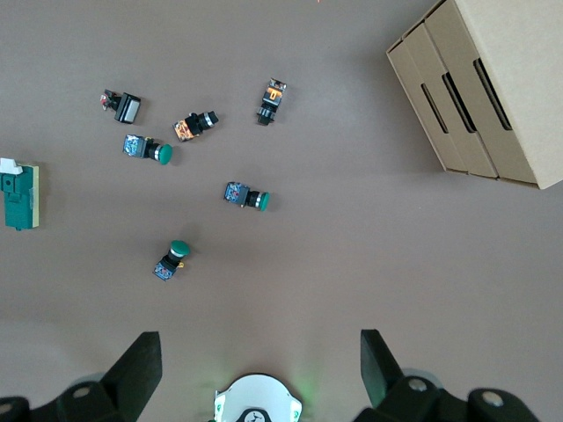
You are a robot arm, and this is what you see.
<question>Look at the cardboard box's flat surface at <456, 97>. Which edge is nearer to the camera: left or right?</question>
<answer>The right edge.</answer>
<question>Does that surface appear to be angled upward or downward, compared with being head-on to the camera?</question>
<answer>Downward.</answer>
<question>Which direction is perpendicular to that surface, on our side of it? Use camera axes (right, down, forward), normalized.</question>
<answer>[-0.86, 0.50, 0.13]</answer>
